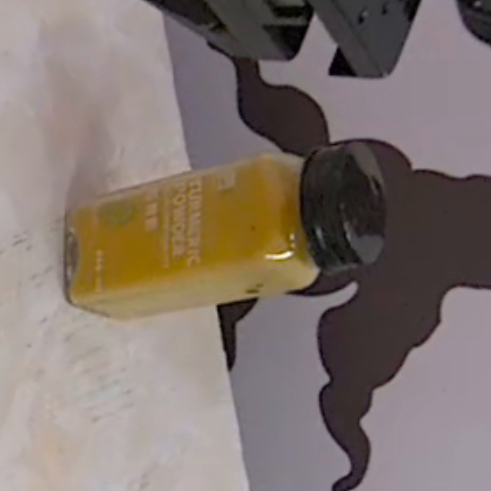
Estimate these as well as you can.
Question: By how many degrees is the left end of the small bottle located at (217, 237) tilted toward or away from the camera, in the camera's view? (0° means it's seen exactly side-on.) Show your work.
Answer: Ends: left (64, 268); right (389, 202)
Axis, right to left (right, down, forward): [-0.94, 0.14, 0.32]
Result: Away from the camera by 20°.

